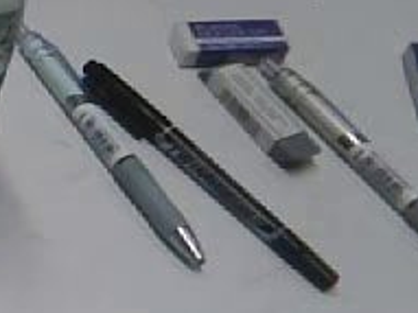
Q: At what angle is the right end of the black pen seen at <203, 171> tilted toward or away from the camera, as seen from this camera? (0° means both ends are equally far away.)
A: 14° toward
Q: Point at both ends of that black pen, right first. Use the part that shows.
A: <332, 283> and <84, 66>
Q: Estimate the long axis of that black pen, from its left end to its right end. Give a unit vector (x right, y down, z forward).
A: x=0.70, y=0.66, z=-0.25
